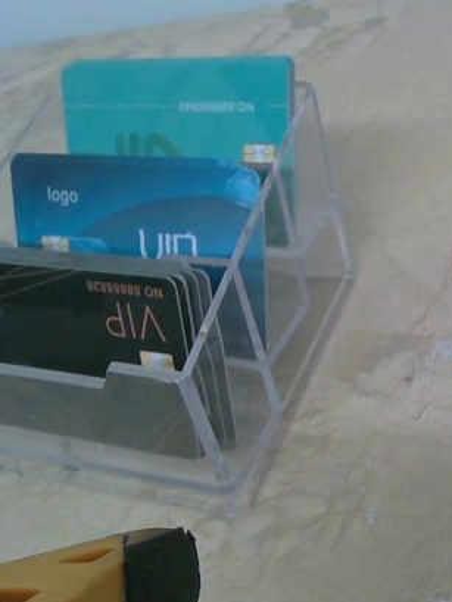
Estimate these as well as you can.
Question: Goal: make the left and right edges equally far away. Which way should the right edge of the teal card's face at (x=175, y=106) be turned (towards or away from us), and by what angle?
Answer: turn it away from us by 40°

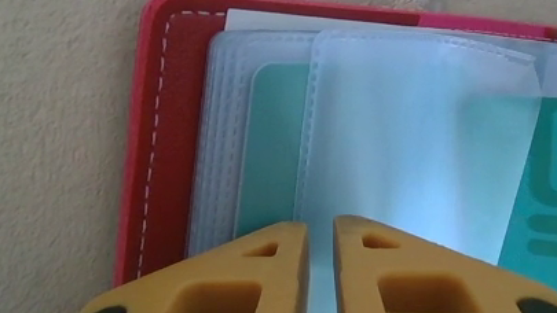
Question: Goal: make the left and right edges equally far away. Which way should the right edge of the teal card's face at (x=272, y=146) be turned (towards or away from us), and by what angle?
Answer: turn it towards us by 18°

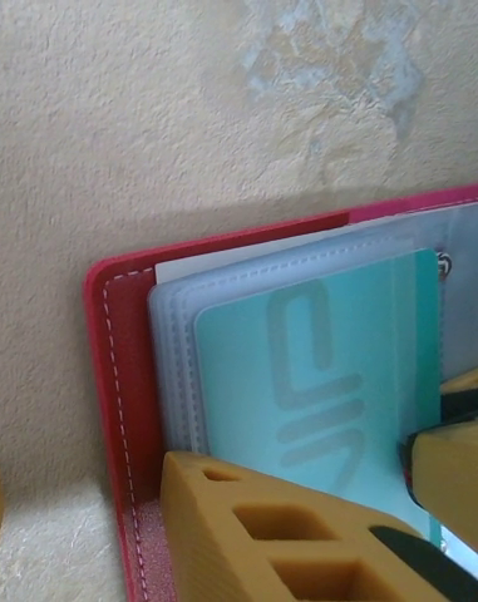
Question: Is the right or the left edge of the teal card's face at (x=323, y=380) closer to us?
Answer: left

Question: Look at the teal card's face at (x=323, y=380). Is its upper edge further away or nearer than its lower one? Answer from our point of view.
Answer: nearer

